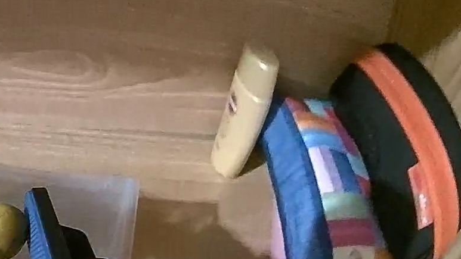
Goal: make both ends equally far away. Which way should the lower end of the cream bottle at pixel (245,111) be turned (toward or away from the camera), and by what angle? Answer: turn it 33 degrees toward the camera
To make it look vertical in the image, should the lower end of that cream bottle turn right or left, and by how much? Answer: turn it 18 degrees right
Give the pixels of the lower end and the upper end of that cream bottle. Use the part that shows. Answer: (222,175) and (263,46)
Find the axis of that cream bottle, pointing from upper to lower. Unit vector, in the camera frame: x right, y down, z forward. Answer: [-0.28, 0.77, 0.58]
